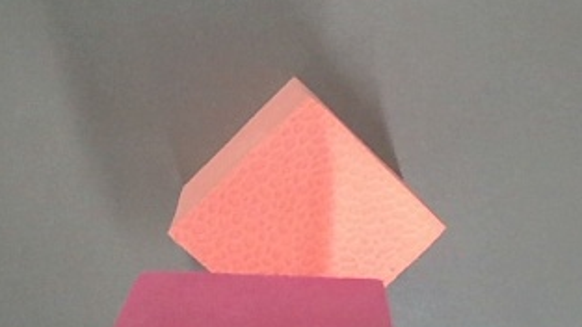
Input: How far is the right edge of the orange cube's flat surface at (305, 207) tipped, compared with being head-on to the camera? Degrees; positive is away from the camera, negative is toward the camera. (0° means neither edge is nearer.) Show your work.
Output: Normal (right, down, forward): (0.06, 0.19, -0.98)
Result: 5
